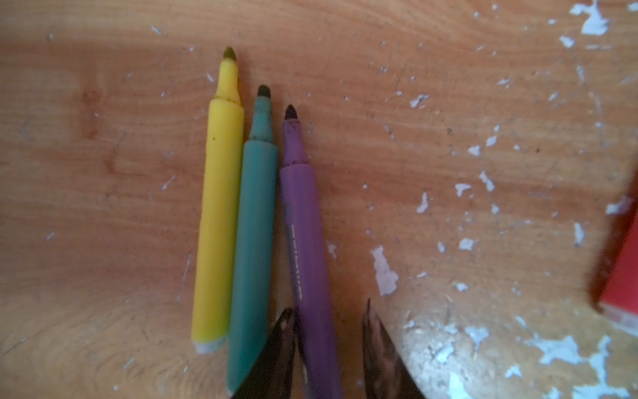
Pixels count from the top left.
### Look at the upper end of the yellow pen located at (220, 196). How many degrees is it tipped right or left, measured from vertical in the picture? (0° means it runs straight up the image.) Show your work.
Ends: upper (230, 47); lower (211, 352)
Result: 3 degrees right.

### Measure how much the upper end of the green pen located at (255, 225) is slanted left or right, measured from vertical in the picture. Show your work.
Ends: upper (263, 85); lower (246, 393)
Result: 3 degrees right.

